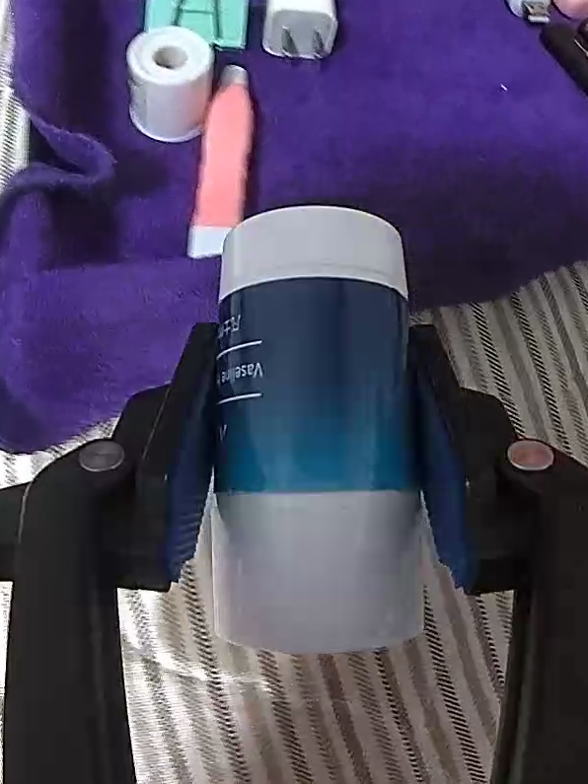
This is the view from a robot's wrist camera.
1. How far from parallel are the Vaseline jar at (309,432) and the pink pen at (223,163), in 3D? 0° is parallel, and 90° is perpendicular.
11 degrees.
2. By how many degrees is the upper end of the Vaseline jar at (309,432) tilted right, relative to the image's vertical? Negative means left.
-1
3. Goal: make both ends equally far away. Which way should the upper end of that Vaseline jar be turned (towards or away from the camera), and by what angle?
Turn it 3 degrees towards the camera.
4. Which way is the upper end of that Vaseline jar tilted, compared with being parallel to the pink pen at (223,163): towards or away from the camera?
Towards the camera.
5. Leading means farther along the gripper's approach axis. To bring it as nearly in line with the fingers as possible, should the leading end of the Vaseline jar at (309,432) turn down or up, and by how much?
Turn it 49 degrees down.
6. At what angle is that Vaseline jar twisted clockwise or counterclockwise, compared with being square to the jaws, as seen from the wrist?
2 degrees counterclockwise.
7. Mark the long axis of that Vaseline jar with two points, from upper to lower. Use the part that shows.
(305,206) and (314,654)
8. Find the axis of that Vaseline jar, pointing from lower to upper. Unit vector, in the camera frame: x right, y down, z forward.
[-0.01, -0.99, 0.11]
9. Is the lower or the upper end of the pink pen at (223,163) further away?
The upper end.
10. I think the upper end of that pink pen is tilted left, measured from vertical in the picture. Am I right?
No.
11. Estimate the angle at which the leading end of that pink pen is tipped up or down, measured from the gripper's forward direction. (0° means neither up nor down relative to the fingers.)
38 degrees up.
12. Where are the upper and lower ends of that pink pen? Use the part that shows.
(238,67) and (209,259)
